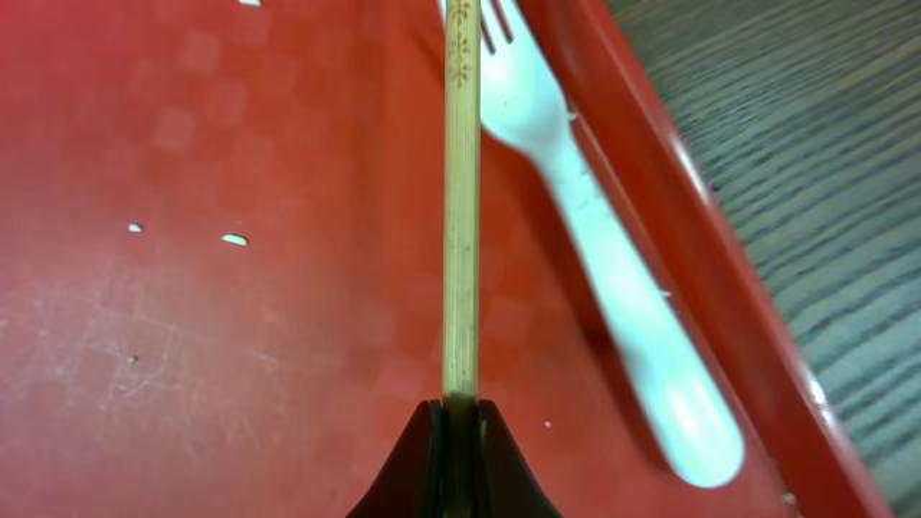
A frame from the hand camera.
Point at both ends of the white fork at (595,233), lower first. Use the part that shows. (728,481) and (471,7)
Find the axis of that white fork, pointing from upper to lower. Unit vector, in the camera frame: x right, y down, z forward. x=0.46, y=0.89, z=-0.07
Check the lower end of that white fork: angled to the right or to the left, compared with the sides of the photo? to the right
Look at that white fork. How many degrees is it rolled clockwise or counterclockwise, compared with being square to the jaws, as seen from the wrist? 32 degrees counterclockwise
